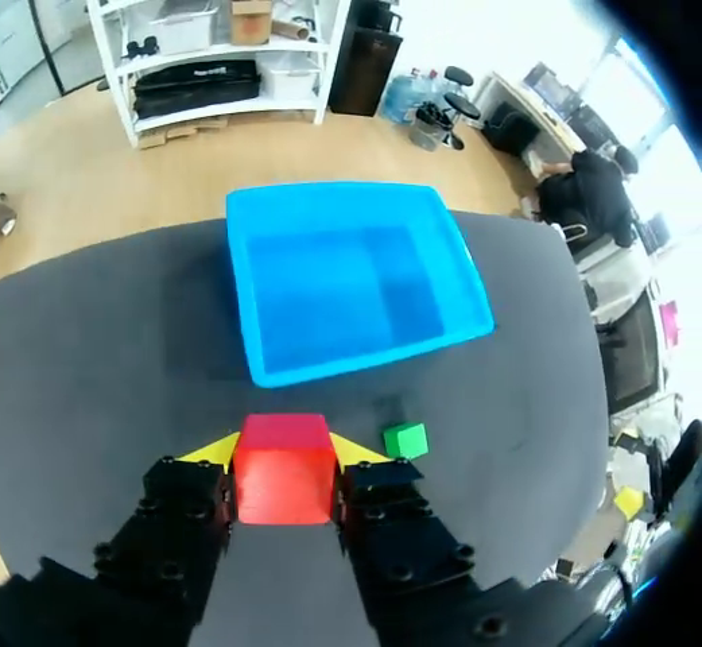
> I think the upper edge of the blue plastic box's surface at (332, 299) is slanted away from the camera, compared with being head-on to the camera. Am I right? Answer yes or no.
Yes.
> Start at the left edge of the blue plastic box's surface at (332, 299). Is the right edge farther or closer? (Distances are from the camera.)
Farther.
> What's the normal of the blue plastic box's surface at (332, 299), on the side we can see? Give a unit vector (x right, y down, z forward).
x=0.32, y=-0.26, z=-0.91
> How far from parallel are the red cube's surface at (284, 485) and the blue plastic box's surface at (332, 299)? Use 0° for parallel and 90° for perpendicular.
9°.
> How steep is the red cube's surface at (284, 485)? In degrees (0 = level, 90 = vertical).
11°.
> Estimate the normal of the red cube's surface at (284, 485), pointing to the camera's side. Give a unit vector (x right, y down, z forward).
x=0.23, y=-0.13, z=-0.96
